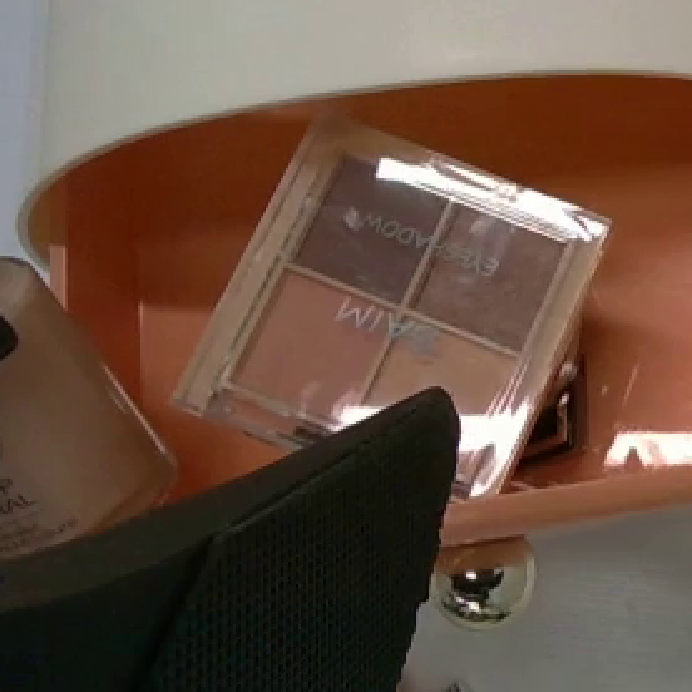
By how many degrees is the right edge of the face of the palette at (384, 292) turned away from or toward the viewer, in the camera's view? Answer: toward by 22°
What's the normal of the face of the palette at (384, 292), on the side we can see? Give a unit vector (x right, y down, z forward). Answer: x=-0.40, y=-0.16, z=-0.90
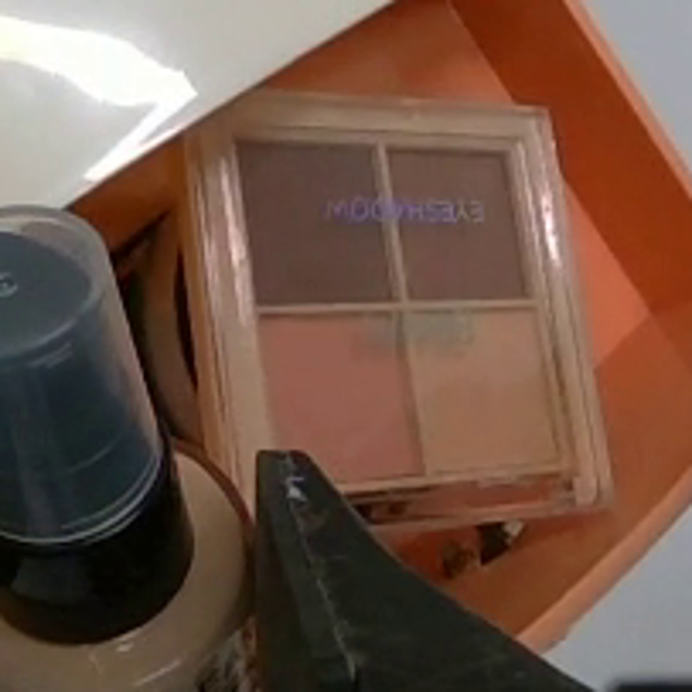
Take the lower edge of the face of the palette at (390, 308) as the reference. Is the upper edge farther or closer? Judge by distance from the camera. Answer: farther
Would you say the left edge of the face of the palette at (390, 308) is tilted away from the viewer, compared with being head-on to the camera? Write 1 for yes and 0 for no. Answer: 0
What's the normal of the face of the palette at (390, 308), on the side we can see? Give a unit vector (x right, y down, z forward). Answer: x=0.51, y=-0.19, z=-0.84
